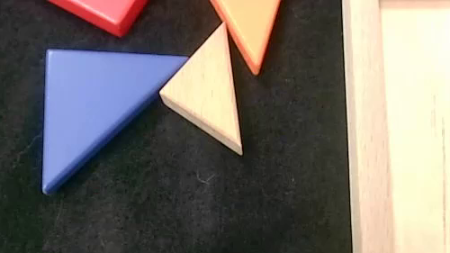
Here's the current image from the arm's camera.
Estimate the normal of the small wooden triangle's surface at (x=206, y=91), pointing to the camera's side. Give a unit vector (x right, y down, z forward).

(0.07, -0.30, -0.95)

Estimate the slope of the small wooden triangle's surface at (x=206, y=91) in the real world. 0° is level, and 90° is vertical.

2°.

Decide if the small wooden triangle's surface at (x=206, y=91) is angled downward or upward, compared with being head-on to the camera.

Up.

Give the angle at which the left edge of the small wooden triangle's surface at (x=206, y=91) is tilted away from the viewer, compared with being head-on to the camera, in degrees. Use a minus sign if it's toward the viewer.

-2

